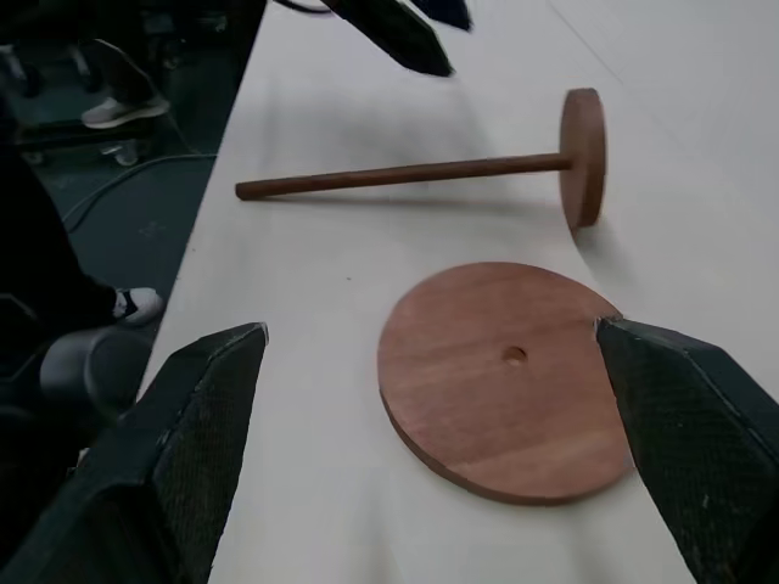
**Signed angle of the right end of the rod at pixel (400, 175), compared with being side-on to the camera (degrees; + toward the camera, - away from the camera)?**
7

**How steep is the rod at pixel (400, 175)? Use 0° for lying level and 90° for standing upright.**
8°

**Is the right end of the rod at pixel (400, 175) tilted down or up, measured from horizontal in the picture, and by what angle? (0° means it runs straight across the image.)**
up by 5°

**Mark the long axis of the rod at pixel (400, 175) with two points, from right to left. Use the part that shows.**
(571, 161) and (236, 190)

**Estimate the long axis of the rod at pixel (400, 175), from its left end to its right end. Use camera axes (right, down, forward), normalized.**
[0.99, -0.05, -0.15]

